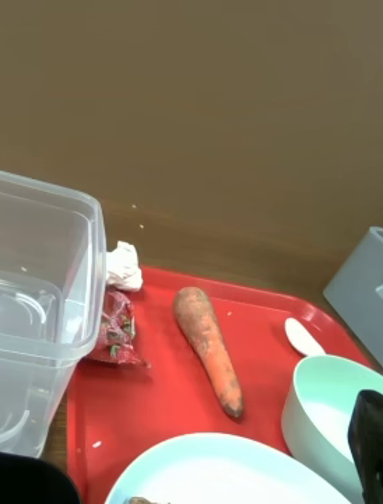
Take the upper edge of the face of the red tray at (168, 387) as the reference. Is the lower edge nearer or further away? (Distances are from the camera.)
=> Nearer.
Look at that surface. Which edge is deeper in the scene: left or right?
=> Right.
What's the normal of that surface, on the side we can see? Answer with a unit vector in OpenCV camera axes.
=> x=0.36, y=-0.83, z=-0.43
